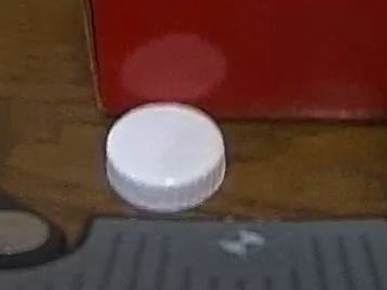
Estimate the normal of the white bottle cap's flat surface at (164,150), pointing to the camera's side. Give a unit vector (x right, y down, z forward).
x=0.00, y=-0.63, z=-0.78
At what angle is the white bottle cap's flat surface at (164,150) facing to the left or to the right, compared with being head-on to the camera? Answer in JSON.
{"direction": "left", "degrees": 2}
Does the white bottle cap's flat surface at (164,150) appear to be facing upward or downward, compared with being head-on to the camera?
up
